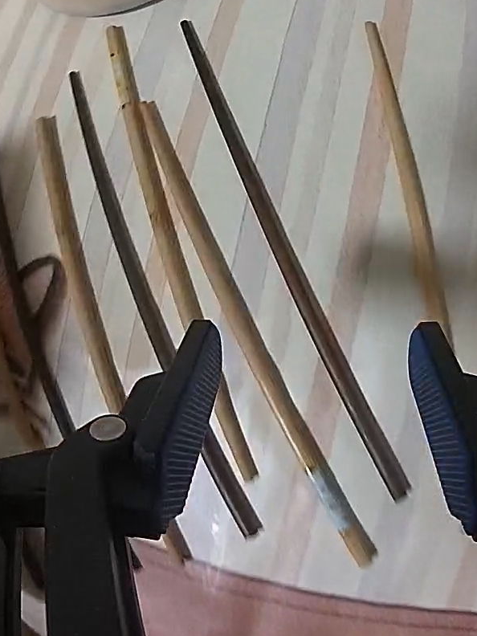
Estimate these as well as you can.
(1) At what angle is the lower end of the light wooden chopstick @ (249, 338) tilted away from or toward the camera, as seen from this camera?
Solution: toward by 4°
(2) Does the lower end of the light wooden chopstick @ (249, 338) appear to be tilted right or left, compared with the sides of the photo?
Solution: right
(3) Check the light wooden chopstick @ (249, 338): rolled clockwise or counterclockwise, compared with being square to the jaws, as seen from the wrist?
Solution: counterclockwise
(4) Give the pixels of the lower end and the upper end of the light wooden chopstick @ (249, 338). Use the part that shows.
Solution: (371, 563) and (146, 102)
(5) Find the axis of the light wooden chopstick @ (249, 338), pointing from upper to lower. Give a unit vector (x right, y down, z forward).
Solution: [0.42, 0.90, -0.10]
